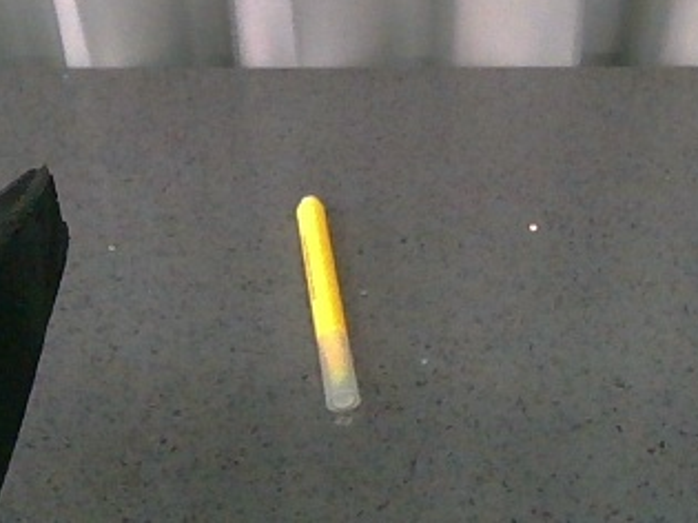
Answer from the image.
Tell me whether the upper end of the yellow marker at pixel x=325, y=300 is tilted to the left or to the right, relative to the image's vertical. Left
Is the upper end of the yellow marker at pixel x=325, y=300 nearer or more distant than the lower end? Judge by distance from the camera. More distant
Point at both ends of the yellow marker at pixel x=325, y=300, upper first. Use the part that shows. x=308, y=196 and x=344, y=412
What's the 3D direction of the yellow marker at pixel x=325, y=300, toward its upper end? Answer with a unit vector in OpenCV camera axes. x=-0.15, y=-0.74, z=0.65
